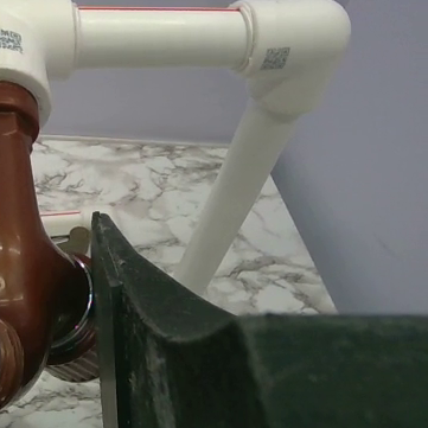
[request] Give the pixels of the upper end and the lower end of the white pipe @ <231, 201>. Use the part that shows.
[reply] <276, 110> and <186, 288>
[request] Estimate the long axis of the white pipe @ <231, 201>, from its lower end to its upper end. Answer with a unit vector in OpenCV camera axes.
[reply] x=0.30, y=-0.63, z=-0.71
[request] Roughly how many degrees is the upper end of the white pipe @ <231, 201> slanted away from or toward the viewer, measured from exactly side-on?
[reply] 45 degrees toward
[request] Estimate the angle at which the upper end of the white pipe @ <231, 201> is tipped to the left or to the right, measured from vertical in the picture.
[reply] 27 degrees right
